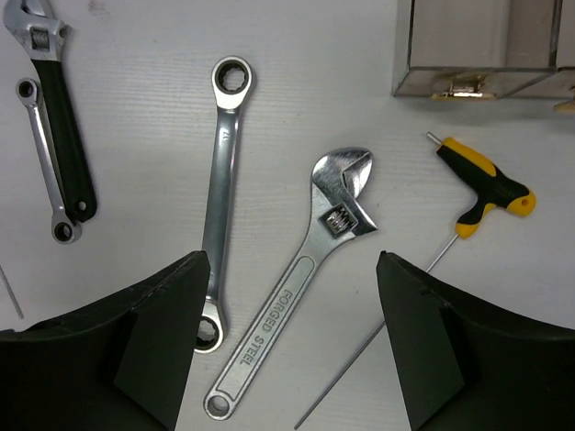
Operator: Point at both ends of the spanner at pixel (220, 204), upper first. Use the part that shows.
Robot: (232, 56) and (209, 352)
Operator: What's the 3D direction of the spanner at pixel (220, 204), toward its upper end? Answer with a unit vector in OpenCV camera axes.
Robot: [0.09, -0.99, -0.10]
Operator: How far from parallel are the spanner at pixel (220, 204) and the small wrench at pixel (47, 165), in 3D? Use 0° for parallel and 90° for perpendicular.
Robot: 19 degrees
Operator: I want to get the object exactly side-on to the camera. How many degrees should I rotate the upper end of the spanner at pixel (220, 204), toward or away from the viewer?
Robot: turn it away from the viewer by 6 degrees
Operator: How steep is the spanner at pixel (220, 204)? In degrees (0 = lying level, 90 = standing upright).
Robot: 0 degrees
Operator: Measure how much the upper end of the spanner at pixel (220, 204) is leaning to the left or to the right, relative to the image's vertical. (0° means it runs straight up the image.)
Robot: to the right by 4 degrees
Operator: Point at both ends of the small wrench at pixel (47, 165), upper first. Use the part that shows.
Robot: (26, 79) and (67, 243)
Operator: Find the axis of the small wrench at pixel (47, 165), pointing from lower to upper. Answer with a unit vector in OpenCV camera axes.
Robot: [-0.23, -0.97, -0.05]
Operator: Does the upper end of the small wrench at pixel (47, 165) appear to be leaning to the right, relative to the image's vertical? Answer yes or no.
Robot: no
